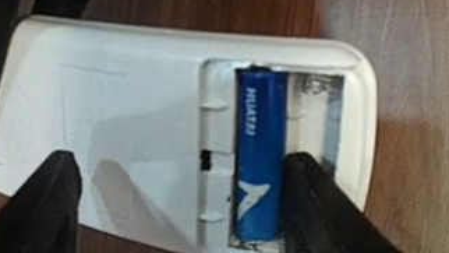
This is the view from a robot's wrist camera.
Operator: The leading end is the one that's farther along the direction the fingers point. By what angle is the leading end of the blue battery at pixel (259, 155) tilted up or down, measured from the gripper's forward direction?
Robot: 66° up
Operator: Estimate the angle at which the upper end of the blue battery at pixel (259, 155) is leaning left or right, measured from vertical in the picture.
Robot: 3° right
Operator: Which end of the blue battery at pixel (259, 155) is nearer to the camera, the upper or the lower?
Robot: The upper end
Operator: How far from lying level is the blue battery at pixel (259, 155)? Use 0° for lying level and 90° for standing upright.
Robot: 22°
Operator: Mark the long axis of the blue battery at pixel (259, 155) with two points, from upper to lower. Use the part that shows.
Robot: (263, 69) and (253, 242)
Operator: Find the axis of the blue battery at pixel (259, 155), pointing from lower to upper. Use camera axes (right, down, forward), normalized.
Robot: x=0.02, y=-0.91, z=-0.41
